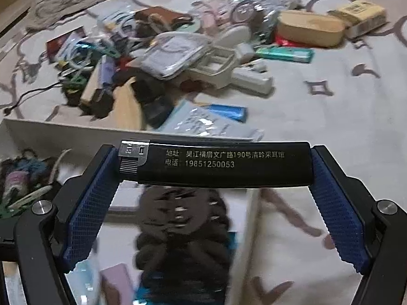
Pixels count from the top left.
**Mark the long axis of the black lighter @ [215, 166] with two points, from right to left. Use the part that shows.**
[313, 165] and [118, 161]

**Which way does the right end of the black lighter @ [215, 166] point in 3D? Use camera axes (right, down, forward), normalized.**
x=1.00, y=0.03, z=-0.04

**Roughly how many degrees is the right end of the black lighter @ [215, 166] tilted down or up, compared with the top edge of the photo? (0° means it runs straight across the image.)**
down by 1°

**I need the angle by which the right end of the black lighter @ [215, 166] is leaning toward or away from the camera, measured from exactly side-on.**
0°

